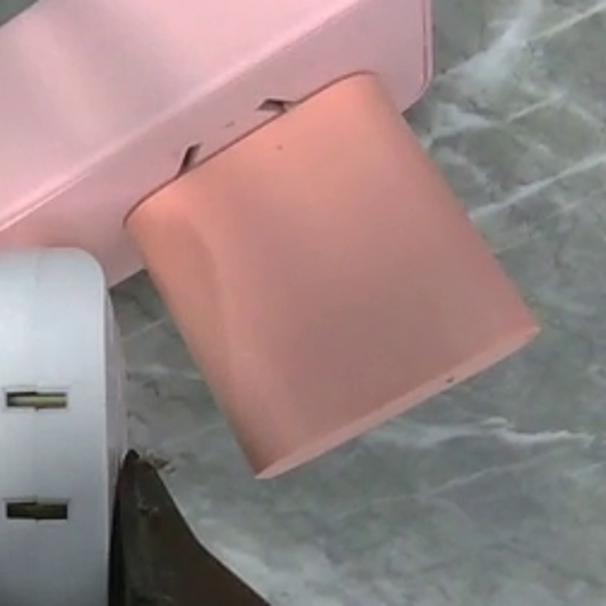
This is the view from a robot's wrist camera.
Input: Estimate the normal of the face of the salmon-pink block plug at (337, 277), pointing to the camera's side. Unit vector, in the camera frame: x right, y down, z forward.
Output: x=-0.08, y=-0.21, z=-0.97
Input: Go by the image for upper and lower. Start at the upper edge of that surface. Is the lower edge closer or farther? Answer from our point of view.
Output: closer
